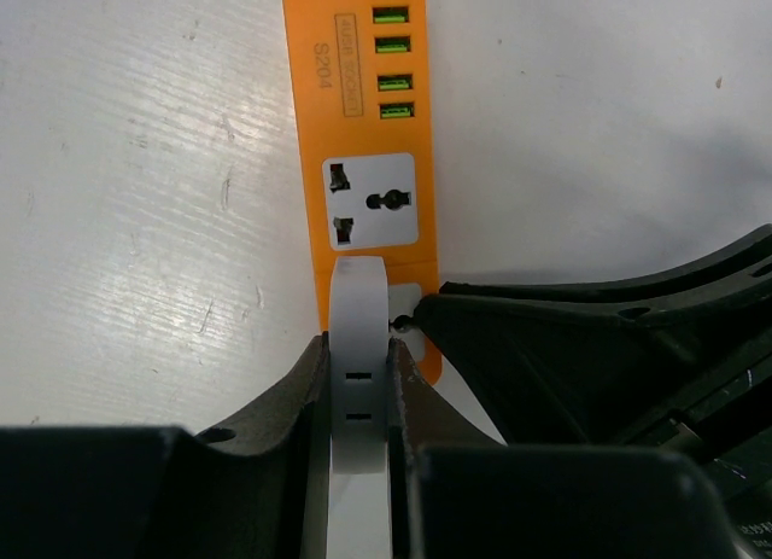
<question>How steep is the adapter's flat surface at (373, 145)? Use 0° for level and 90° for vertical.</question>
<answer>0 deg</answer>
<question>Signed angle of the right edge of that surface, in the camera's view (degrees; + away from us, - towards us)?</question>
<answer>7</answer>
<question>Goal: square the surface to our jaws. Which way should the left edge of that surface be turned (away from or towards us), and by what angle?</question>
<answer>Turn it 9 deg away from us</answer>
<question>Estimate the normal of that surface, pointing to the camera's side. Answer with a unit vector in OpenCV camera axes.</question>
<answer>(0.14, 0.24, -0.96)</answer>
